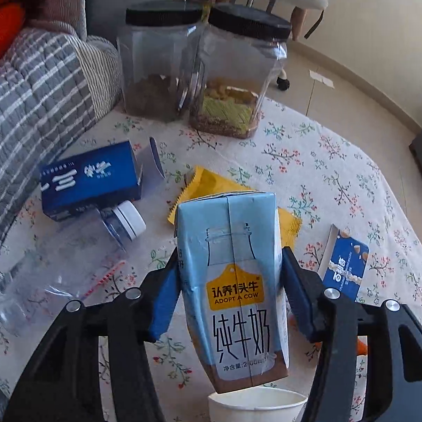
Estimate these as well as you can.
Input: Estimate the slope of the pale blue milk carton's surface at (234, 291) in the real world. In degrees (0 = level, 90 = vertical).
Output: 24°
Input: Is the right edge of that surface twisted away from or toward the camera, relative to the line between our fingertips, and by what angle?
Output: away by 8°
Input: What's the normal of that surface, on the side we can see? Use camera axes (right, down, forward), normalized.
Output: (0.04, -0.03, -1.00)
